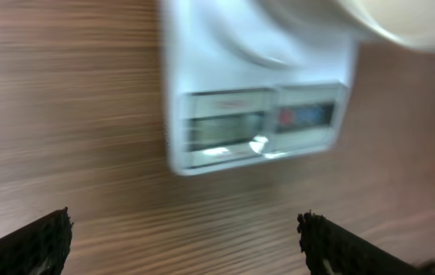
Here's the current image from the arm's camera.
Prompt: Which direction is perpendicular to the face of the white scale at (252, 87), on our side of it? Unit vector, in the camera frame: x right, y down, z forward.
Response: x=0.46, y=0.36, z=-0.82

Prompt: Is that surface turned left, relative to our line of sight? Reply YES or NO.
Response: NO

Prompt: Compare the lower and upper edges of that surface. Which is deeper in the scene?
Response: lower

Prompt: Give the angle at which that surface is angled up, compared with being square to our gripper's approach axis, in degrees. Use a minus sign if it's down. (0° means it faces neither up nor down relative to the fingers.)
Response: 4

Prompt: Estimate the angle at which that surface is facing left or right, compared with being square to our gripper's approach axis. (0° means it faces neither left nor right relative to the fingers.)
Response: right by 22°

